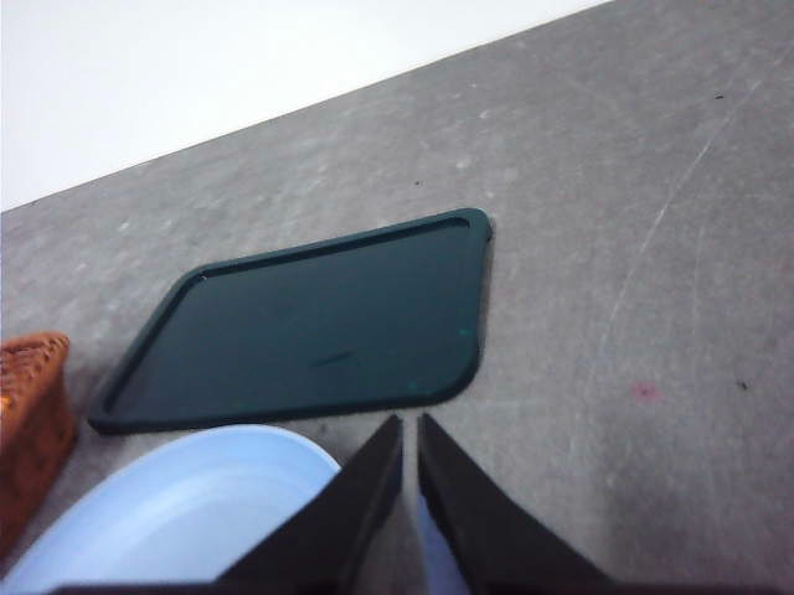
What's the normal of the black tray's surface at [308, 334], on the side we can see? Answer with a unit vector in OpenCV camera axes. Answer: x=-0.36, y=-0.73, z=-0.58
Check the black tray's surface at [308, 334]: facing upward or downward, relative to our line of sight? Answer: Up.
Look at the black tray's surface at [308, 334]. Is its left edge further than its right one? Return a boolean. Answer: True
